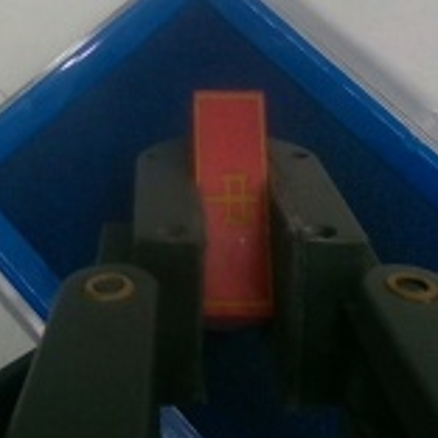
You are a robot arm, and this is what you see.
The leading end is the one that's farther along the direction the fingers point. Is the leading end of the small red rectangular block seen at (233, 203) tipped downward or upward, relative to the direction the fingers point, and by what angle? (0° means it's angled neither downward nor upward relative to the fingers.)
55 degrees upward
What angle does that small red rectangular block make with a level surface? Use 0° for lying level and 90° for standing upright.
1 degree
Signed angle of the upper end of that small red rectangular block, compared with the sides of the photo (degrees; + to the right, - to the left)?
-5
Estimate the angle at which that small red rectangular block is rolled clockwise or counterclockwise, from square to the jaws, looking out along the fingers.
4 degrees counterclockwise
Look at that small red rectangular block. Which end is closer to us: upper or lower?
the lower end
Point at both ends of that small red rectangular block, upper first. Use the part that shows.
(223, 89) and (243, 322)
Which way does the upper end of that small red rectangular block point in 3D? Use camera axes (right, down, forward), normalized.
[-0.07, -0.98, 0.20]
